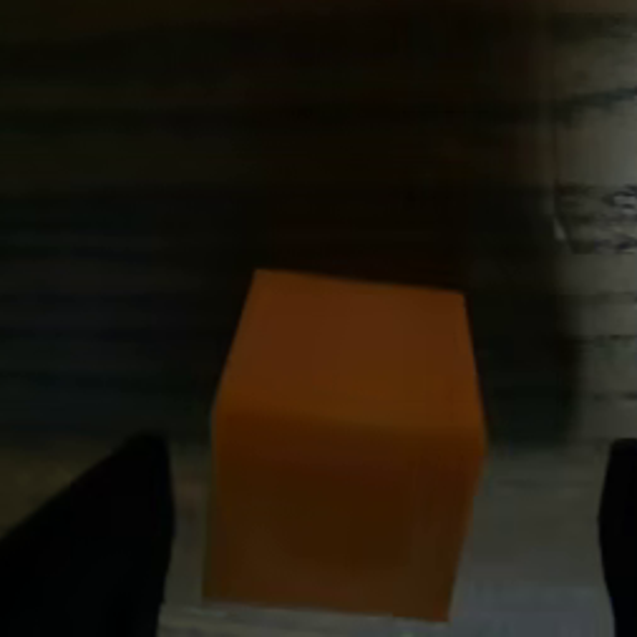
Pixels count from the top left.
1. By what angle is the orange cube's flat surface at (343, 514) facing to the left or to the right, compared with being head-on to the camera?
Left by 2 deg
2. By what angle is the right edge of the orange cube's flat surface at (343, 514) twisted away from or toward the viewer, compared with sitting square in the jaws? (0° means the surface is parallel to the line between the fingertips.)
Away by 4 deg
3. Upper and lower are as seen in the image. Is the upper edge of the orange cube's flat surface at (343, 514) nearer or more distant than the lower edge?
Nearer
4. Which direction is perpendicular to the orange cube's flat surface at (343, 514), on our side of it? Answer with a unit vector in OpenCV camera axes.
x=-0.06, y=0.44, z=-0.90
